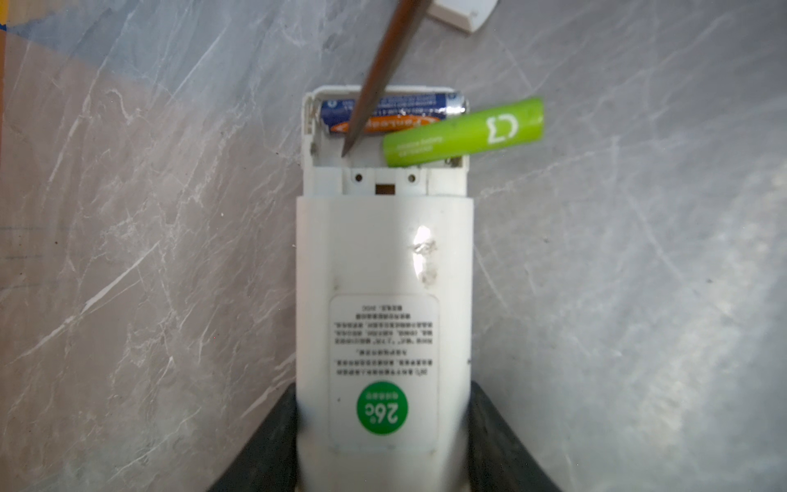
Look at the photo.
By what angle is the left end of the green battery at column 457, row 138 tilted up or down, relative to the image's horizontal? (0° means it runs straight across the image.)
Down by 10 degrees
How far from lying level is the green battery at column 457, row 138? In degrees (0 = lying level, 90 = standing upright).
14 degrees
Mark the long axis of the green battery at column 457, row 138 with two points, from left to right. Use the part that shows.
column 383, row 151 and column 543, row 123
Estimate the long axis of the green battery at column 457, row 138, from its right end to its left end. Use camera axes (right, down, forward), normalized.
(-0.98, 0.09, 0.17)
